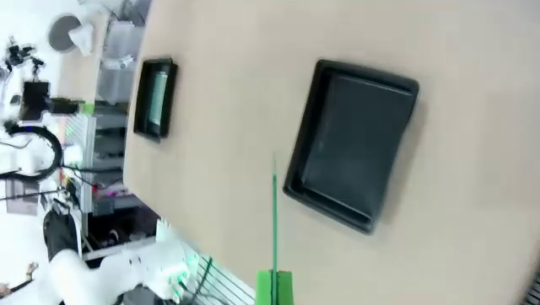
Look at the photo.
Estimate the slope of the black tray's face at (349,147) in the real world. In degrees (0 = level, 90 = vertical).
0°.
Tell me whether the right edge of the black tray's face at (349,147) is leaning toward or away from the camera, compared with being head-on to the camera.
Toward.
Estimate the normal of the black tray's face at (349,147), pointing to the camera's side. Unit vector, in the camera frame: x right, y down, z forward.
(-0.63, -0.01, -0.77)
